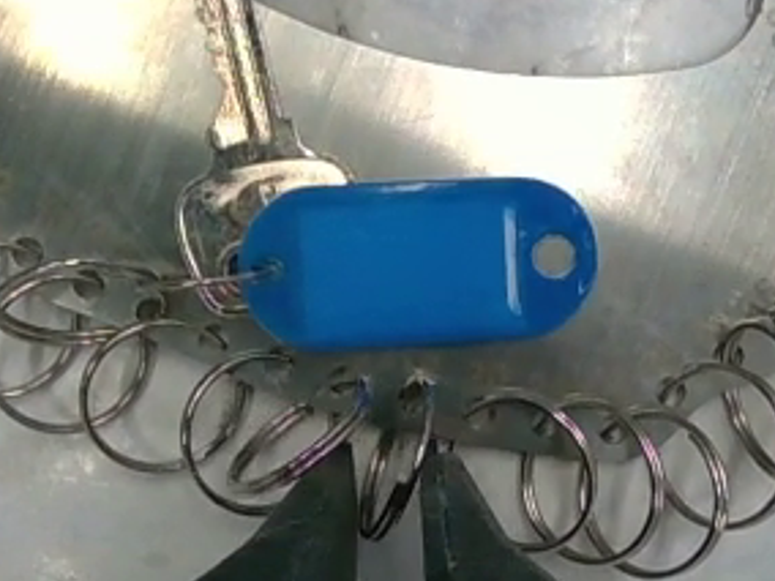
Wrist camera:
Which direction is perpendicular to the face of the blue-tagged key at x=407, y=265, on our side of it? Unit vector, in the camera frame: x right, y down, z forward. (0.02, -0.09, -1.00)
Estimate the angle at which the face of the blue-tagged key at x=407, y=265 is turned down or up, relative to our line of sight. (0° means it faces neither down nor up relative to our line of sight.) 6° up
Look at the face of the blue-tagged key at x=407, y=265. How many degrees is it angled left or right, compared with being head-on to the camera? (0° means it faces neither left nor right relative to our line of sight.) 2° right
